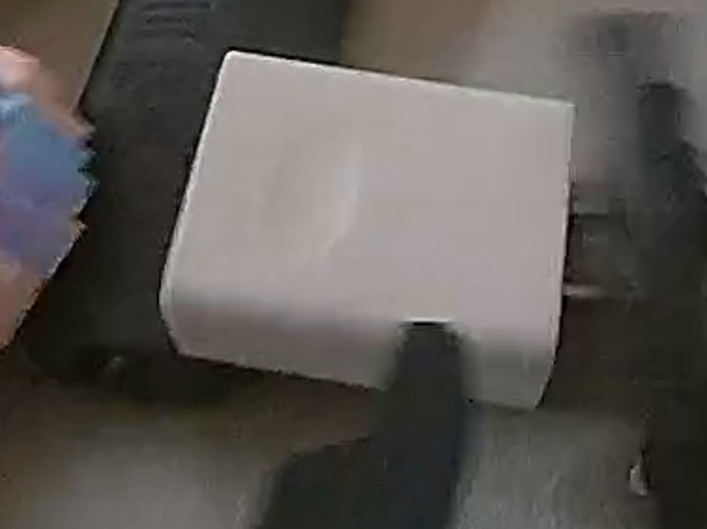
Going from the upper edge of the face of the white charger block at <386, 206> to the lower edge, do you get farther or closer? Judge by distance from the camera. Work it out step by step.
Normal (right, down, forward): [-0.04, -0.36, -0.93]
Result: Closer
